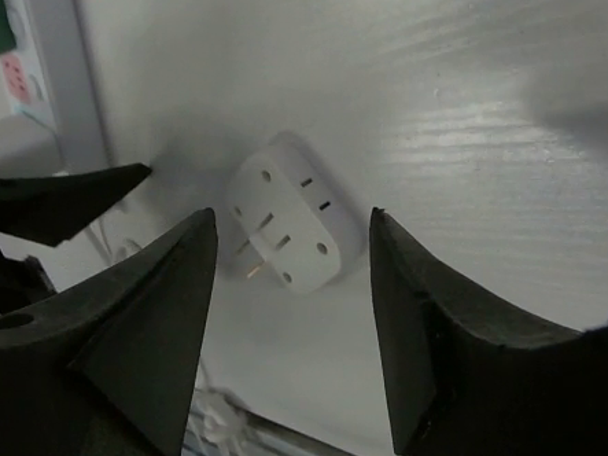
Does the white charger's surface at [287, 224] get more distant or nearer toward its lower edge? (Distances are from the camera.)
more distant
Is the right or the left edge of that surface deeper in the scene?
the left edge
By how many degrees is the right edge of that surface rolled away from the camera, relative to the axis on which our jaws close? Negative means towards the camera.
-40
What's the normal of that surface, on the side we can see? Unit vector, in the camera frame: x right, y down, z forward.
[-0.66, 0.41, -0.63]
